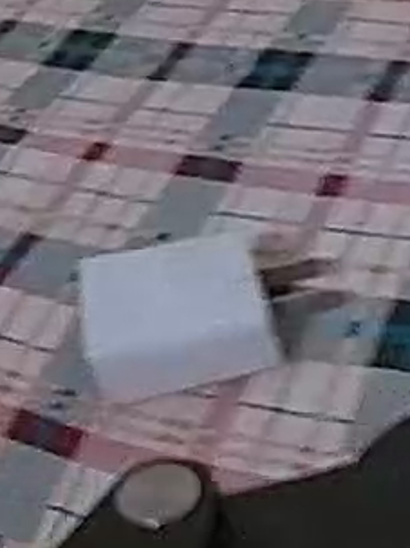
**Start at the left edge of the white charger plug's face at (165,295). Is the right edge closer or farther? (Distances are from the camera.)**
Closer.

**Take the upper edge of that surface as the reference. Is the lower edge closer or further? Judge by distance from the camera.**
Closer.

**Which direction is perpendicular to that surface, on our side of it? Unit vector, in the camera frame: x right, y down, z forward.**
x=-0.21, y=-0.70, z=-0.68

